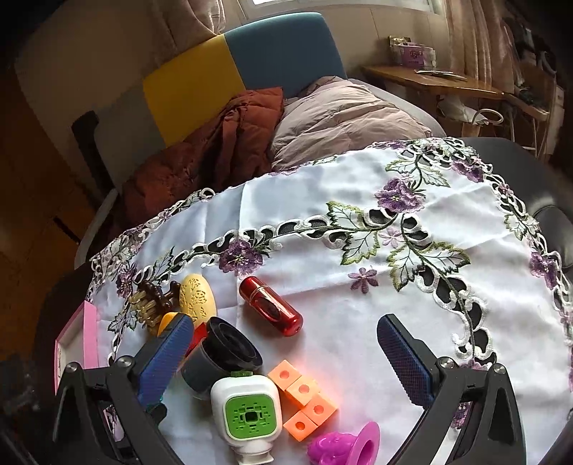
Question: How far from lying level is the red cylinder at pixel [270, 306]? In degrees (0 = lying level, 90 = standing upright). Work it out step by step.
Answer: Ends: right [299, 331]; left [242, 280]
Axis, left to right (right, down, forward): [0.69, 0.42, -0.58]
Up: [-0.27, -0.63, -0.73]
Result: 2°

